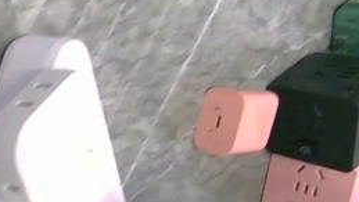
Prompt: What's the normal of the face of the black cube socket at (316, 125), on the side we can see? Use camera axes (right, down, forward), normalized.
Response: (-0.58, 0.39, -0.71)

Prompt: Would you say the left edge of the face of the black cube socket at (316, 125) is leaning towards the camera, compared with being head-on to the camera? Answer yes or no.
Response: no

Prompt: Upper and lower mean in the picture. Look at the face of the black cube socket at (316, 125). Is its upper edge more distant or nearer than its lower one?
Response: nearer

